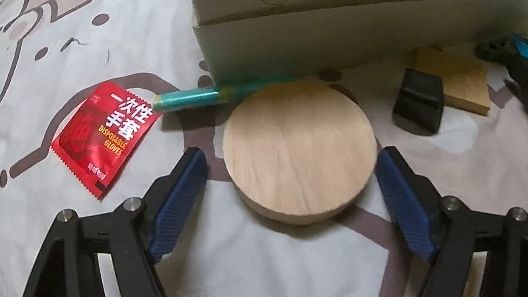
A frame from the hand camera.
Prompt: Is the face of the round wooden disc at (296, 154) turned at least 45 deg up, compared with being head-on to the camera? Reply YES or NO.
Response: NO

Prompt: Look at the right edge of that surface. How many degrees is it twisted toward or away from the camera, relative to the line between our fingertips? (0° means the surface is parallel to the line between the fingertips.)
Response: Toward the camera by 2 deg

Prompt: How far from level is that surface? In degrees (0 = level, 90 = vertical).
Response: 0 deg

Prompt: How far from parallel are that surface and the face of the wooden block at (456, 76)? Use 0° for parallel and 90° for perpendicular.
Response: 2 deg

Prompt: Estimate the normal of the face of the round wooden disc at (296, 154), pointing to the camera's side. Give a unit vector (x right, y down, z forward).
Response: (-0.09, -0.44, -0.89)

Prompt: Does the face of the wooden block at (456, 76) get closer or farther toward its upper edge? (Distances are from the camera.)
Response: Farther

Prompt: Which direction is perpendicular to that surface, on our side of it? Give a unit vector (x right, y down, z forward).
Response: (-0.13, -0.45, -0.89)

